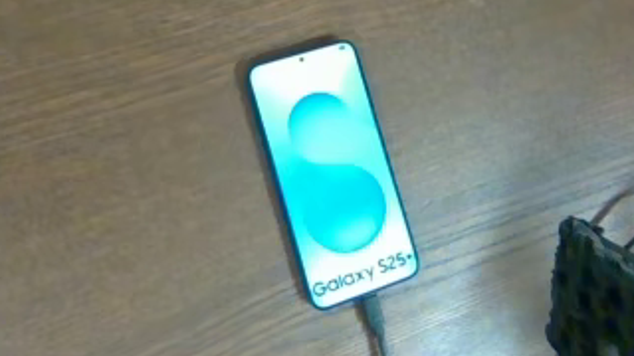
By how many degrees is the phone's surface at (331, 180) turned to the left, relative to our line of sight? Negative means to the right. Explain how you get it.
Normal (right, down, forward): [0.27, 0.07, -0.96]
Result: -17
